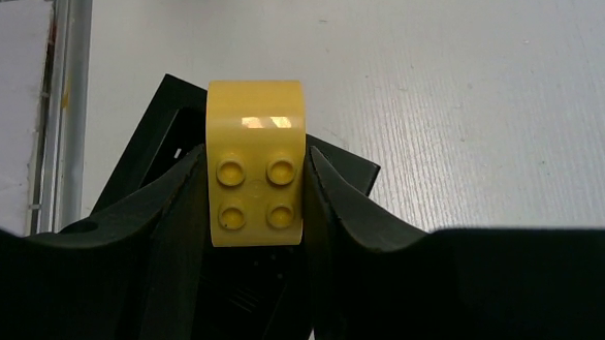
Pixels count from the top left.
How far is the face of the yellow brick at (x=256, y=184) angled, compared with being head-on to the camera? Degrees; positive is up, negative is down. -19
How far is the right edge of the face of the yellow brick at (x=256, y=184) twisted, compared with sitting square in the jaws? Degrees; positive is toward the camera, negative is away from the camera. -4
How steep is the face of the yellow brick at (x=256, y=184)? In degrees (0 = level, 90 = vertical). 27°
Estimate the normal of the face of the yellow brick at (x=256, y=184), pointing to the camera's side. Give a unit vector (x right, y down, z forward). [0.13, 0.29, -0.95]
